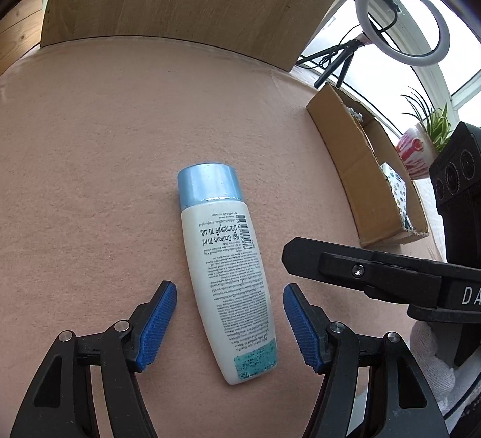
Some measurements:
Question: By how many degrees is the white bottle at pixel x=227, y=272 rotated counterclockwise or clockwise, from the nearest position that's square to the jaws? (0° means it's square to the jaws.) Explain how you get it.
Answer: Ends: upper x=204, y=163; lower x=253, y=380
Axis, lower to upper (right, down, forward): (-0.23, -0.94, 0.24)
Fingers: (-0.06, -0.21, 0.98)
Result: 14° CCW

